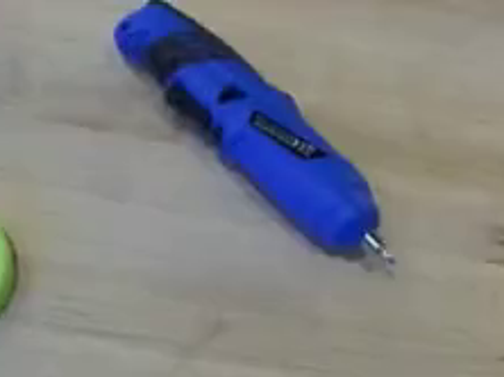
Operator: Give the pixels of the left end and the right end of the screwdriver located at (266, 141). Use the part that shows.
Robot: (132, 9) and (392, 266)
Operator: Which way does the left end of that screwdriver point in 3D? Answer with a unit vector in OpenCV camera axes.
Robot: [-0.68, -0.66, 0.32]
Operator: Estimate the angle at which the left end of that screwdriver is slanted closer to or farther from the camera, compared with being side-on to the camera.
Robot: farther by 21 degrees
